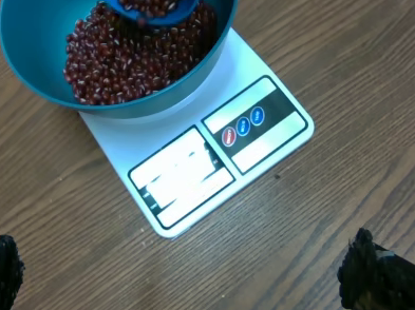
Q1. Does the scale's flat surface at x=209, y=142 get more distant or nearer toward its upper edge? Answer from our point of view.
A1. More distant.

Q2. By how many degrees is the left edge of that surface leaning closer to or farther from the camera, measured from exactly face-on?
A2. Farther from the camera by 2 deg.

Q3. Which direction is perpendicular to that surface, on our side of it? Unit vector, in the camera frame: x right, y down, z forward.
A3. x=-0.04, y=-0.20, z=-0.98

